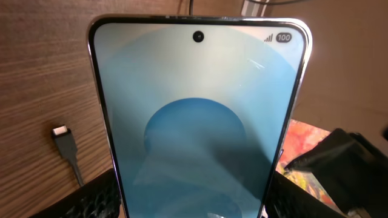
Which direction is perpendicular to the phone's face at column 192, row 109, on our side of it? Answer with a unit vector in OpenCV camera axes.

(0.02, 0.38, -0.92)

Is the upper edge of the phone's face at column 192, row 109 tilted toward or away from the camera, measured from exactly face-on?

Toward.

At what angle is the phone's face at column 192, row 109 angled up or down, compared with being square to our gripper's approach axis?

Up by 3°.

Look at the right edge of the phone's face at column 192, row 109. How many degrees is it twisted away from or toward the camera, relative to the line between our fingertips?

Away by 1°.

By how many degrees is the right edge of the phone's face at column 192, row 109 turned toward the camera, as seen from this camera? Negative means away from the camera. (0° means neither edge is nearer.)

-1

